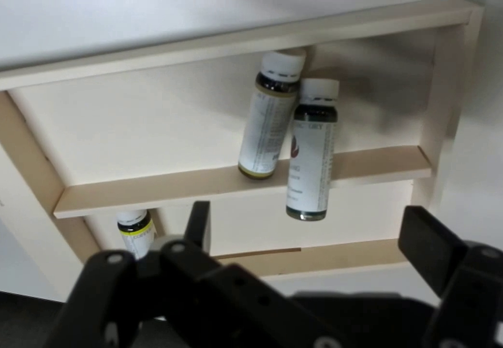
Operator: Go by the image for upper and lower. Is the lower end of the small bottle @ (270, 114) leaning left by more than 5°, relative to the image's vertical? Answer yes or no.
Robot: Yes
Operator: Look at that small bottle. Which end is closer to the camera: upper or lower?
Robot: Upper
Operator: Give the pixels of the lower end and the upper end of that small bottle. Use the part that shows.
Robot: (254, 179) and (287, 45)
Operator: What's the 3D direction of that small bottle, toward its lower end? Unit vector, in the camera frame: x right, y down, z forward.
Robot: (-0.19, 0.80, 0.56)
